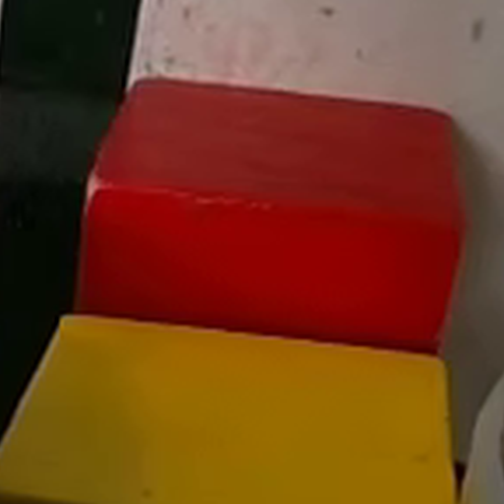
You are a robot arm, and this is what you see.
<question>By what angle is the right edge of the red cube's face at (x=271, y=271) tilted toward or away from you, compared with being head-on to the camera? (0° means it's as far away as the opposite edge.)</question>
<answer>2° away</answer>
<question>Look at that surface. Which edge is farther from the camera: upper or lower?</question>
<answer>lower</answer>
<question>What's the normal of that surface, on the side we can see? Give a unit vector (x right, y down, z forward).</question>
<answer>[0.03, 0.25, -0.97]</answer>
